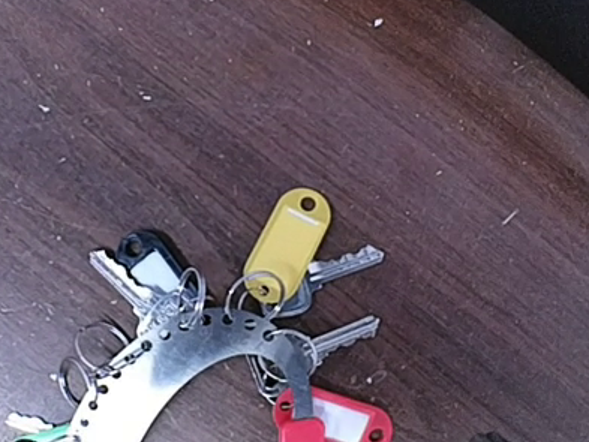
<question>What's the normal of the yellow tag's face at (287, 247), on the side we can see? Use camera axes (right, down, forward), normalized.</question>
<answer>x=0.04, y=-0.26, z=-0.97</answer>
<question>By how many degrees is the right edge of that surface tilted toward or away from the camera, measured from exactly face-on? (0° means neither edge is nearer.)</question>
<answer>away by 1°</answer>
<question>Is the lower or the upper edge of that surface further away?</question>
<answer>upper</answer>
